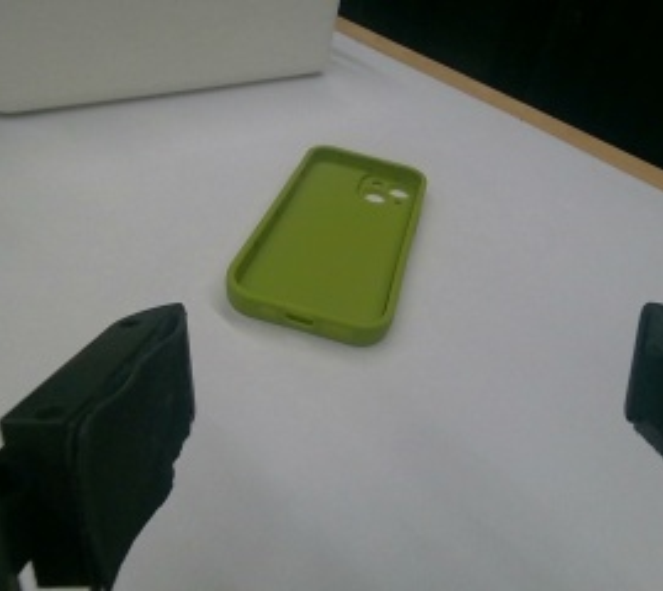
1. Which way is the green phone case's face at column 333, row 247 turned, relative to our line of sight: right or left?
Right.
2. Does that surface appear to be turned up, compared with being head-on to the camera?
Yes.
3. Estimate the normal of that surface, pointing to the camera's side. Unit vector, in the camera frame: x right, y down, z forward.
[0.15, -0.73, -0.67]
